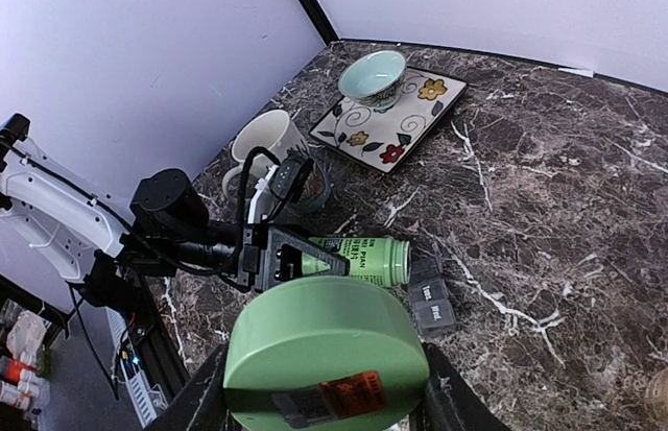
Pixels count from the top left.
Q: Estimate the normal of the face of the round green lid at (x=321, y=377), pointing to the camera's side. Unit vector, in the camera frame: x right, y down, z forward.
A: x=0.11, y=0.41, z=-0.90
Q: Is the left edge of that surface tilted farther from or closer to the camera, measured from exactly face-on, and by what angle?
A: closer to the camera by 7°
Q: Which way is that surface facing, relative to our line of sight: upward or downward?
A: downward
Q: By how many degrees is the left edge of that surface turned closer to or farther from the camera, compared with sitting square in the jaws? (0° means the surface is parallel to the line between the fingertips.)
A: closer to the camera by 5°
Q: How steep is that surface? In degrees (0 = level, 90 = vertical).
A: 67°
